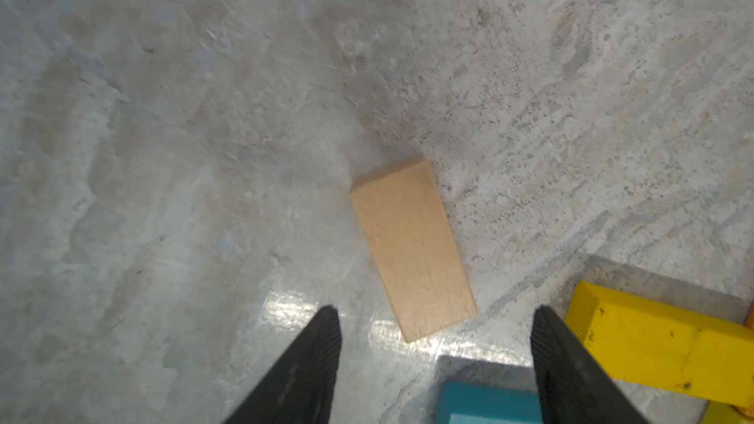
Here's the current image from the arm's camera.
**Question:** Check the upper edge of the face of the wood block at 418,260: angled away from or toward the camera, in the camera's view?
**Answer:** Toward

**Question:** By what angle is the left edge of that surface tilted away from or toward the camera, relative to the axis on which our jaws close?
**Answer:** 6 deg toward

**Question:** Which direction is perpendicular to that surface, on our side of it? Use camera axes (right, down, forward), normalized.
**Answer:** x=-0.06, y=0.36, z=-0.93

